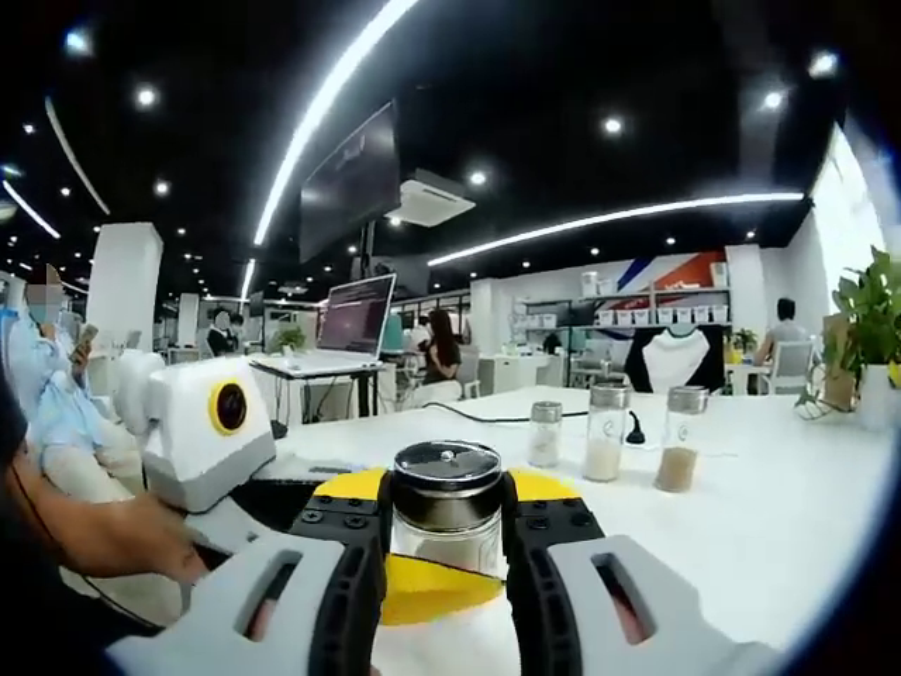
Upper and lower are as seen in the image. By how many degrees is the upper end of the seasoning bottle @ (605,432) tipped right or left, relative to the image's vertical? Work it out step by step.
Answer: Ends: upper (610,383); lower (597,481)
Result: 8 degrees right.
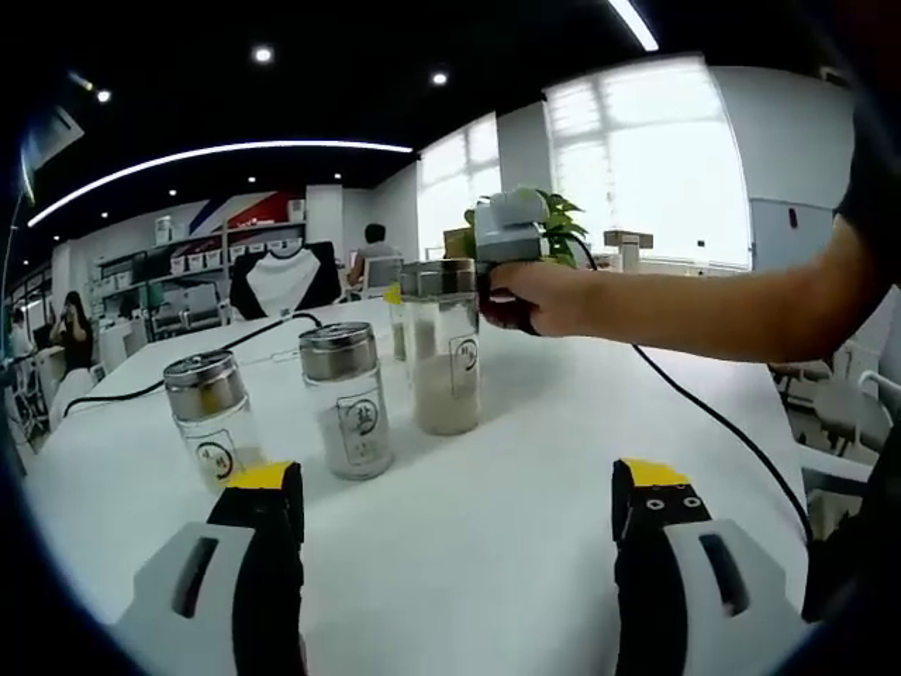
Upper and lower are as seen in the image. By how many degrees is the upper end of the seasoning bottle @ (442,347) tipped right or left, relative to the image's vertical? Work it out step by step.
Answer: Ends: upper (438,260); lower (446,433)
Result: 3 degrees left.
